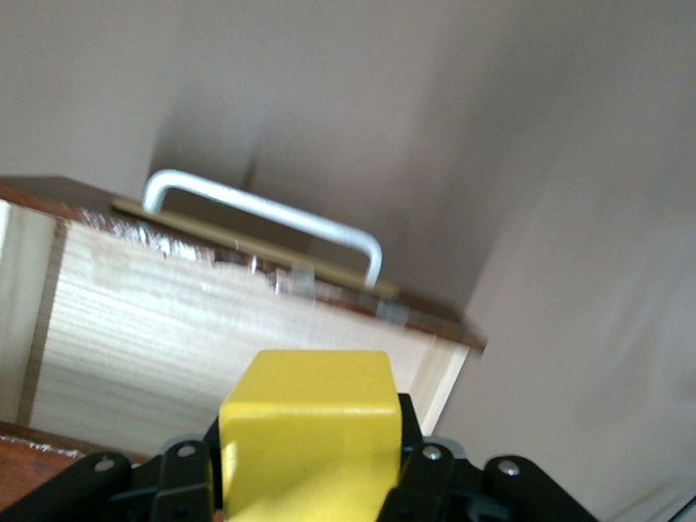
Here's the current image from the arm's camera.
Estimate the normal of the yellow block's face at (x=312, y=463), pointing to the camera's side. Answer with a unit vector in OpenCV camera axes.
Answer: (0.02, 0.11, -0.99)
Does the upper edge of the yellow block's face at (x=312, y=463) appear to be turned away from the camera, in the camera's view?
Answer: No
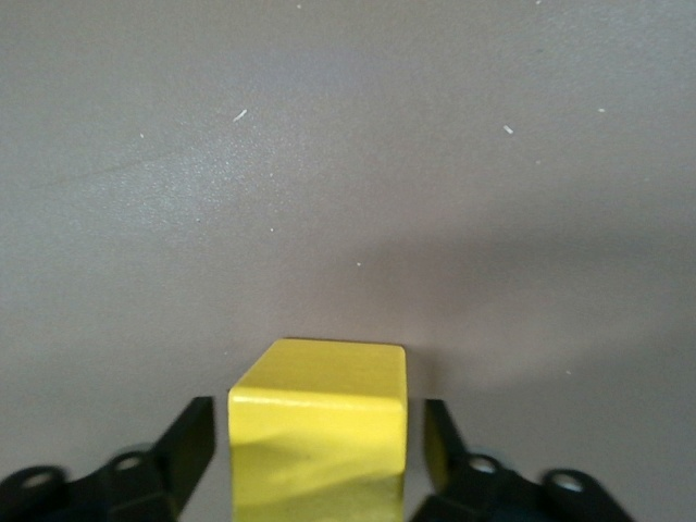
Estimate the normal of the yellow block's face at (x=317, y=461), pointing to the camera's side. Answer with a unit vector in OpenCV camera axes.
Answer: (-0.12, 0.12, -0.99)
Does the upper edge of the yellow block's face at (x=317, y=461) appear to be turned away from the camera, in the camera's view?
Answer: No
